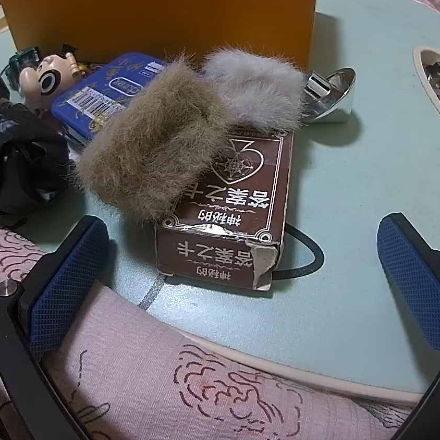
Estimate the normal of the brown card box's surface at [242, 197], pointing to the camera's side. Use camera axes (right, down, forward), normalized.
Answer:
[-0.06, -0.54, -0.84]
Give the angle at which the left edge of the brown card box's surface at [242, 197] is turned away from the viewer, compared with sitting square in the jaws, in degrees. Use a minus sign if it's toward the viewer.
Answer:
0
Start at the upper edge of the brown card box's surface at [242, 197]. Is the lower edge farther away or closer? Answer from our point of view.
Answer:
Closer
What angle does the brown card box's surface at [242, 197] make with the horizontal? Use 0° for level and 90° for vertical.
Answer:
1 deg
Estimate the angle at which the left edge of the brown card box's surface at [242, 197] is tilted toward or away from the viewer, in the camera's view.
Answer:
0 deg
